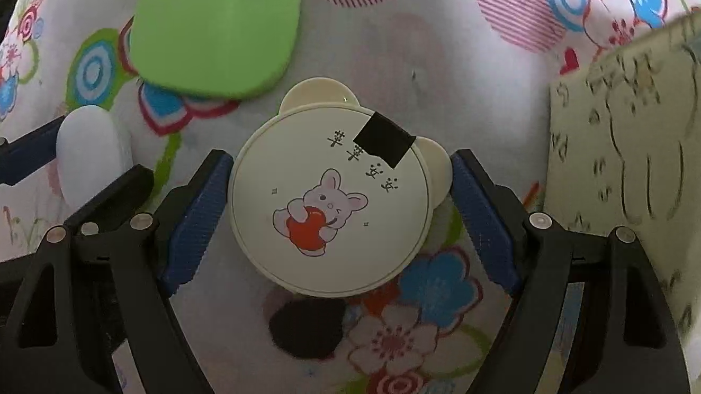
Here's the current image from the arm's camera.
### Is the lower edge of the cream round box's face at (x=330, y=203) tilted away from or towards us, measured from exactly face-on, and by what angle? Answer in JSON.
{"direction": "away", "degrees": 12}

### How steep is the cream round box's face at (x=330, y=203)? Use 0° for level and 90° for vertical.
5 degrees

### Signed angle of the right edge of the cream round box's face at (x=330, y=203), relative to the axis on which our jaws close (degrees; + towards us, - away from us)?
1

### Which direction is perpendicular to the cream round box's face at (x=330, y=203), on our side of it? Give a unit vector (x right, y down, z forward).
(0.01, 0.19, -0.98)

